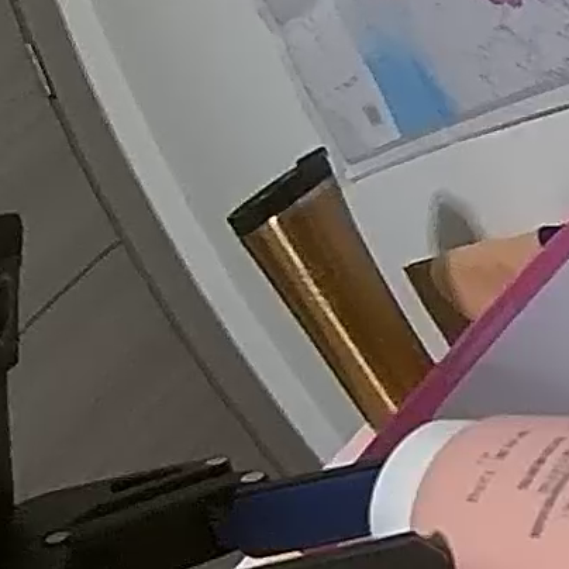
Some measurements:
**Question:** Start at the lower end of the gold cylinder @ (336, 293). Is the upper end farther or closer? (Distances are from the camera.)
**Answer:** Closer

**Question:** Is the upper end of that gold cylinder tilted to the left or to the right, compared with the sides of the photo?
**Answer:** To the left

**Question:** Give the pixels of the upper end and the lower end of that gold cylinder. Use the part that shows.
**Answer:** (270, 179) and (408, 404)

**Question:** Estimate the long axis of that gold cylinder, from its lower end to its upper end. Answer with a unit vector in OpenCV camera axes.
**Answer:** [-0.55, -0.80, -0.24]

